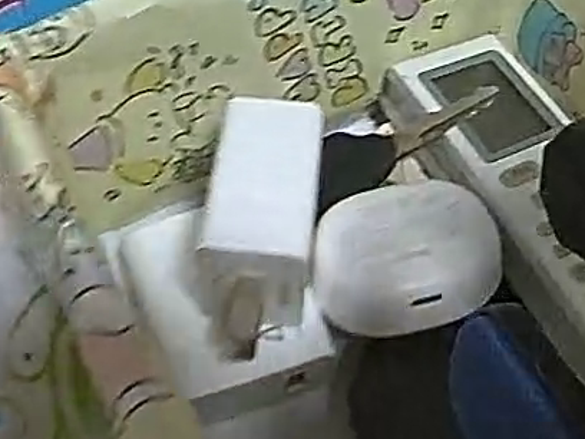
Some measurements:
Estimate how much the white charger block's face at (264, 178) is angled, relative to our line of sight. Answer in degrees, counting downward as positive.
-33
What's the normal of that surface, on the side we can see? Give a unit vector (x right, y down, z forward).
(0.07, -0.51, -0.86)
